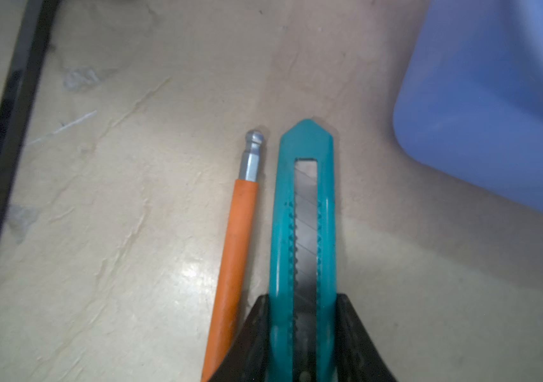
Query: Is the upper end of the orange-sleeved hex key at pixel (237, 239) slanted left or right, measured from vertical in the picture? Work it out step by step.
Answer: Ends: upper (256, 130); lower (212, 381)
Result: right
